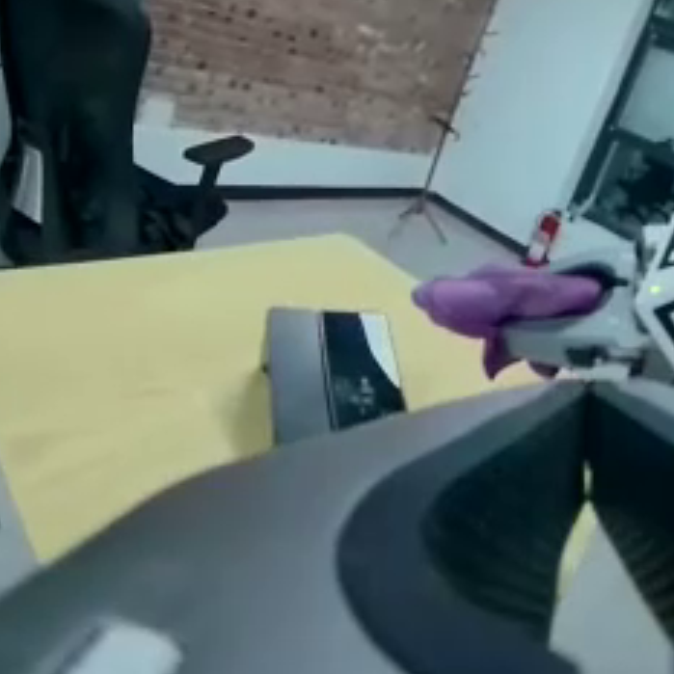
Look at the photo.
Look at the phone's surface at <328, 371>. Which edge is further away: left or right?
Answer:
right
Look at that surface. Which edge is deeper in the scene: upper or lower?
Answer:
upper
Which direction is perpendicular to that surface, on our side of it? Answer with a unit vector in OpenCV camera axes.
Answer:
(0.29, -0.48, -0.83)
